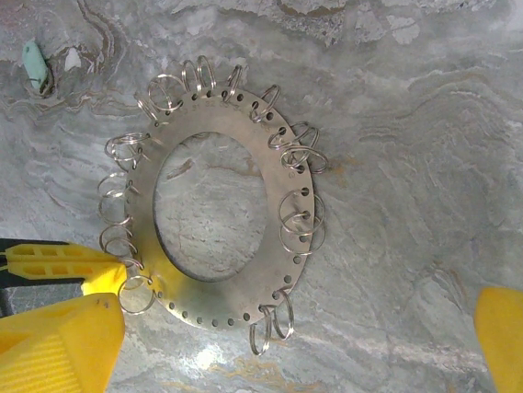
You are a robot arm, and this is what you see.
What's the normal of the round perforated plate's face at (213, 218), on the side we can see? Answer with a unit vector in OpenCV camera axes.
[-0.55, 0.01, -0.84]
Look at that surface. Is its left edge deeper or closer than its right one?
Deeper
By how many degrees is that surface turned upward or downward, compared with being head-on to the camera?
5° down
